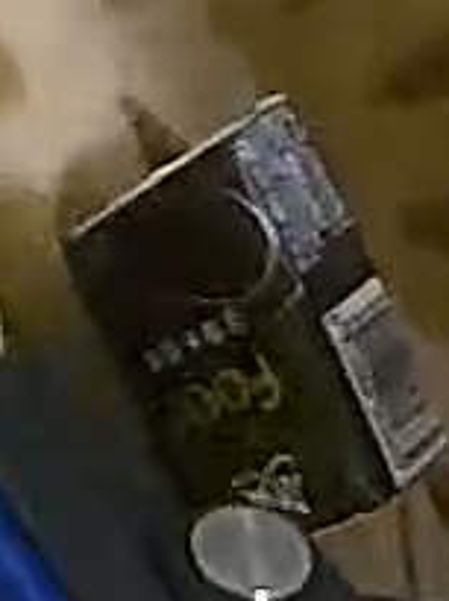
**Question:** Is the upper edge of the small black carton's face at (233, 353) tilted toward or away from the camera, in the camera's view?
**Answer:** toward the camera

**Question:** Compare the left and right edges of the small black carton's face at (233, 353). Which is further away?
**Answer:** the left edge

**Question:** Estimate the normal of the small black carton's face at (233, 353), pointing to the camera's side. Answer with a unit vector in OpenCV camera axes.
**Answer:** [-0.54, 0.34, -0.77]

